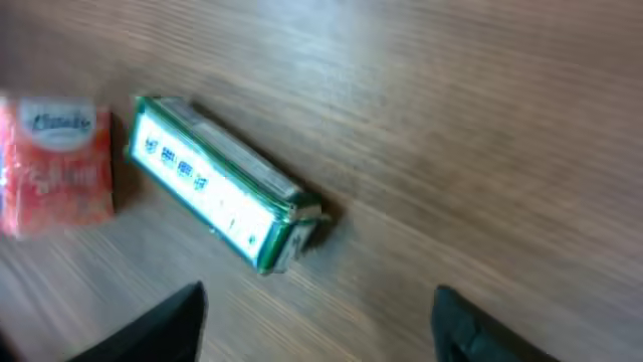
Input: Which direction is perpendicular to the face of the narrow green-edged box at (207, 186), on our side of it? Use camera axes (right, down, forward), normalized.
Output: x=-0.47, y=0.12, z=-0.87
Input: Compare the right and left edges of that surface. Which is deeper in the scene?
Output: The left edge.
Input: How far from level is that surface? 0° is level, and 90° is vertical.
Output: 1°.
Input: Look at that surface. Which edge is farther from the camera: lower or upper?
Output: The lower edge.
